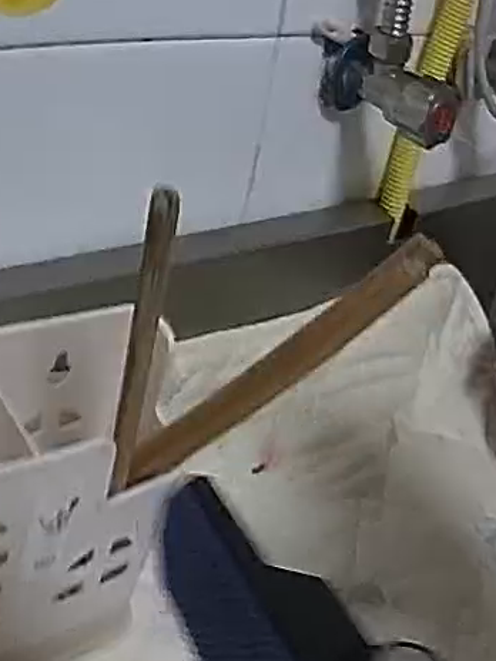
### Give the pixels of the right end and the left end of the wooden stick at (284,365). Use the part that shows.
(435,244) and (125,477)

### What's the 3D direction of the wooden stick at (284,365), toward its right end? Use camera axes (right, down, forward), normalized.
x=0.67, y=-0.52, z=-0.52

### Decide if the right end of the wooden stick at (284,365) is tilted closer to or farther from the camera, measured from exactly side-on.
closer

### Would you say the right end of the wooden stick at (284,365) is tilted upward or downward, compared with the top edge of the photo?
up

